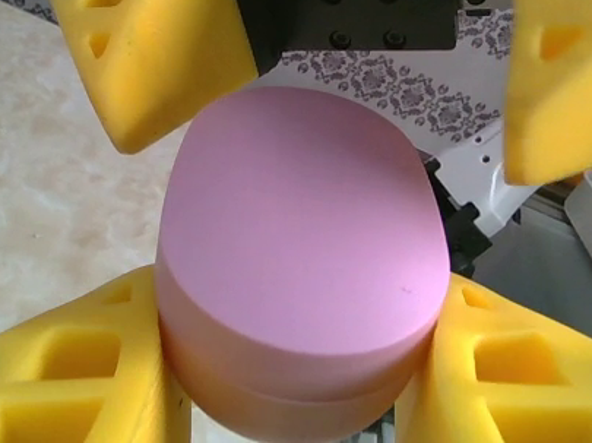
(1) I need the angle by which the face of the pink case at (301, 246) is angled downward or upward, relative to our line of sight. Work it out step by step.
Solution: Normal (right, down, forward): (0.16, -0.63, -0.76)
Result: up by 37°
